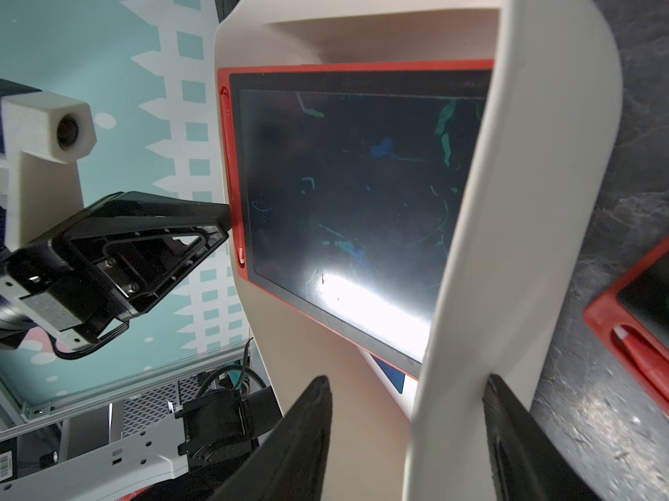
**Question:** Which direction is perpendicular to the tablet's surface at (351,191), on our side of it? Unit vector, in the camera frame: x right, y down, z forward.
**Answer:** [-0.75, 0.19, -0.64]

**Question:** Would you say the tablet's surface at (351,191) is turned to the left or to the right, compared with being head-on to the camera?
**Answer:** Left.

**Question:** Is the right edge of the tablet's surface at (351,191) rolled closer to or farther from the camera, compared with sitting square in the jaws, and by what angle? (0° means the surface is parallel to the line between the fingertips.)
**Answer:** 34° closer.

